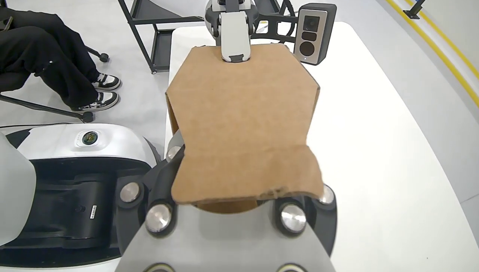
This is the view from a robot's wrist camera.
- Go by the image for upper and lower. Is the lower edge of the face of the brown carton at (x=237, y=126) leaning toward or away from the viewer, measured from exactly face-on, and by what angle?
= 40 deg toward
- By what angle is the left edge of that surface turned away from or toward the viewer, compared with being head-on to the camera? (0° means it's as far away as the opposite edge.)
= 4 deg away
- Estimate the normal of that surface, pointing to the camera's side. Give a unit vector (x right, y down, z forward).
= (-0.05, -0.61, -0.79)
